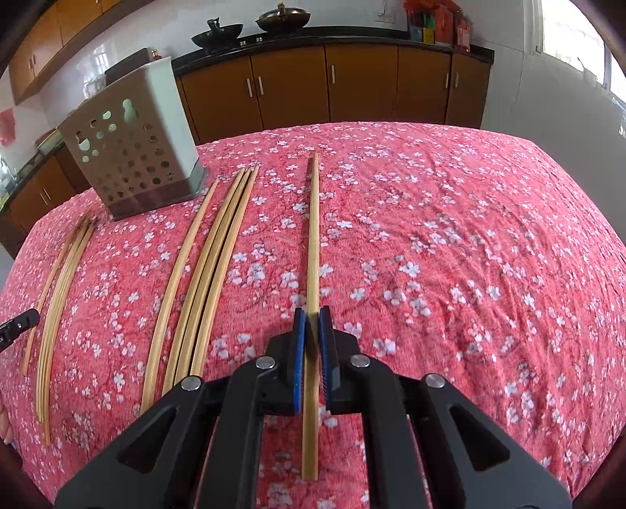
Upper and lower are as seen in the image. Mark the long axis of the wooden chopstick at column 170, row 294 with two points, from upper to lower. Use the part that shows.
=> column 216, row 180 and column 145, row 413
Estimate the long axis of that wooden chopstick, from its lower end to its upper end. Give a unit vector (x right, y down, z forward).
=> (-0.02, -0.77, 0.63)
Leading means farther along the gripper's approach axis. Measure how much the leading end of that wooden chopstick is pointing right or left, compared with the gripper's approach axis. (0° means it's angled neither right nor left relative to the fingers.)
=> 1 degree left
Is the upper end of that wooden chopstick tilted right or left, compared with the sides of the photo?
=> right
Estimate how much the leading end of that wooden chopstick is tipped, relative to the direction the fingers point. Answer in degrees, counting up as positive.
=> 36
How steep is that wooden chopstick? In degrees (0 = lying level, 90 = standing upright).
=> 0 degrees
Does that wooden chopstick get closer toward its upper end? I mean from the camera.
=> no
